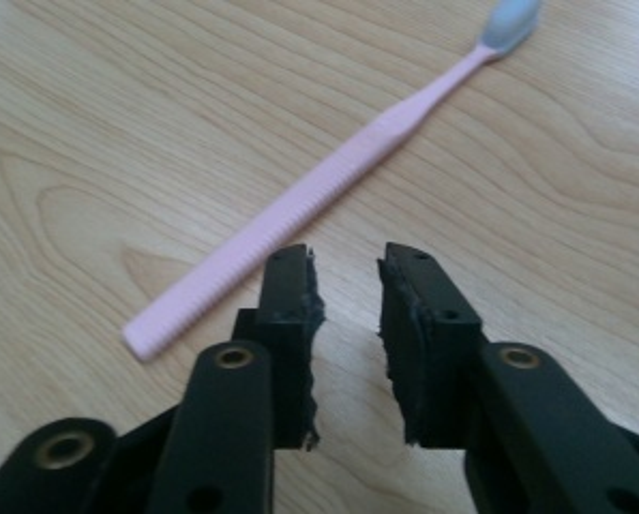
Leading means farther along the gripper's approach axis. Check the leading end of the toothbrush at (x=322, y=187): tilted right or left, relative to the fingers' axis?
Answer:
Right.
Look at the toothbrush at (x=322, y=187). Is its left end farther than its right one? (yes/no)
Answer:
No.
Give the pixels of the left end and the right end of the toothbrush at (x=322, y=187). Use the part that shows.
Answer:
(x=130, y=349) and (x=541, y=4)
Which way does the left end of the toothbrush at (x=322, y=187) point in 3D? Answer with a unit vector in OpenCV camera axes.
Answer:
x=-0.71, y=0.64, z=-0.30
